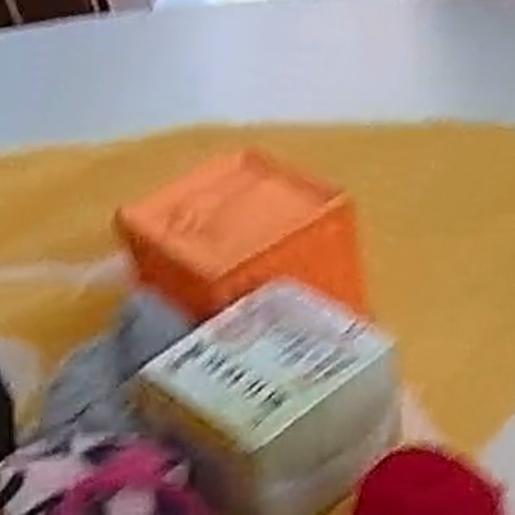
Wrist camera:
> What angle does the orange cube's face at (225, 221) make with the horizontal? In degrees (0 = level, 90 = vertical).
1 degree
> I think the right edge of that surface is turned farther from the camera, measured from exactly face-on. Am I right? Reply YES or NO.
NO
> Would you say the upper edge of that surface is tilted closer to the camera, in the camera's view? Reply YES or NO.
NO
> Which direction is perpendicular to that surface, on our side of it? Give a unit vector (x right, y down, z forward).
x=-0.14, y=-0.80, z=-0.58
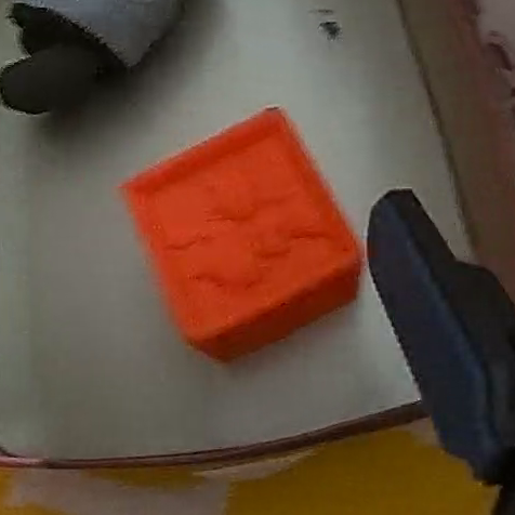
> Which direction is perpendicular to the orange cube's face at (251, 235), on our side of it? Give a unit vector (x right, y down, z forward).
x=-0.10, y=-0.28, z=-0.95
